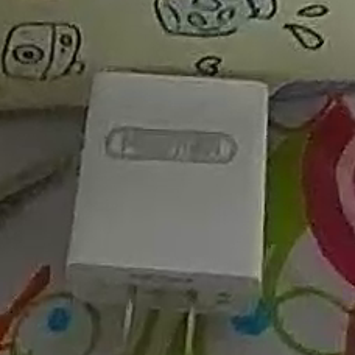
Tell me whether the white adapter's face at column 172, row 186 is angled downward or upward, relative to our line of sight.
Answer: Up
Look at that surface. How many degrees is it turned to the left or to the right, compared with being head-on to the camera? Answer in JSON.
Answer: {"direction": "left", "degrees": 1}
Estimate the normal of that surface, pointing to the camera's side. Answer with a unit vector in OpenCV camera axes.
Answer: (0.00, -0.41, -0.91)
